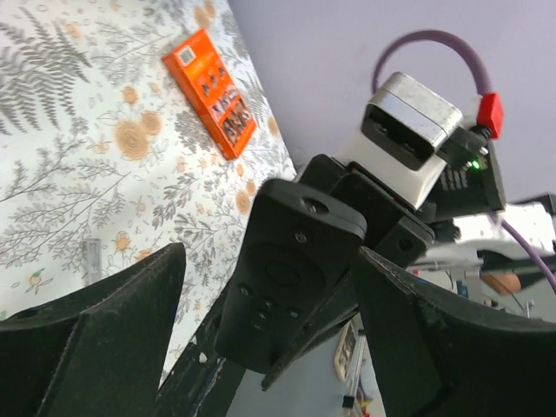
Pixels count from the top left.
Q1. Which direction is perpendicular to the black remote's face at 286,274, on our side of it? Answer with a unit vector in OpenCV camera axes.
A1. [-0.26, 0.65, -0.72]

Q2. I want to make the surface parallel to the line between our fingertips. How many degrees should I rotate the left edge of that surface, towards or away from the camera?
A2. turn it towards the camera by 15 degrees

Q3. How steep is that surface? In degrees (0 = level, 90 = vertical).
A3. 89 degrees

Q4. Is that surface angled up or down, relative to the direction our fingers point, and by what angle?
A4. up by 7 degrees

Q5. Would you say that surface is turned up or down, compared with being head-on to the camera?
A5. down

